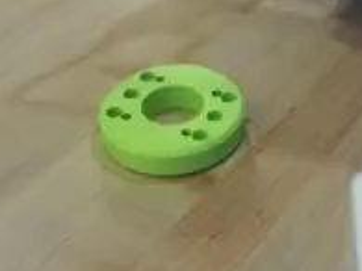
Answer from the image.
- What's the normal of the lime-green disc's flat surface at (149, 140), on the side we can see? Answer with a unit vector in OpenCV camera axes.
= [-0.10, -0.73, -0.67]
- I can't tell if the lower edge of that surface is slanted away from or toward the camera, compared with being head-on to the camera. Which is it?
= toward
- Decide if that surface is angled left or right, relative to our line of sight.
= left
